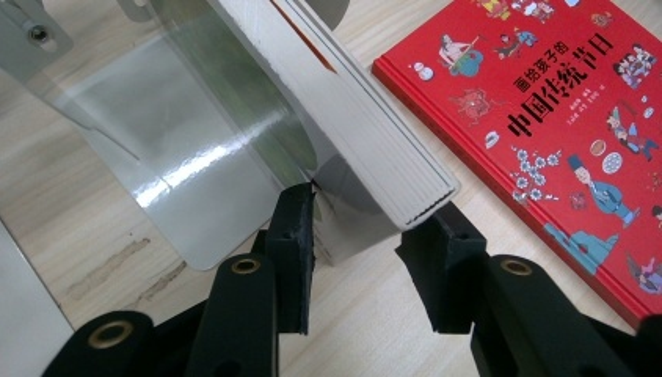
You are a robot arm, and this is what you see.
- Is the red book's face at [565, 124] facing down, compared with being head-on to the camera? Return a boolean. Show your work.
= Normal (right, down, forward): x=0.09, y=-0.27, z=-0.96
Result: false
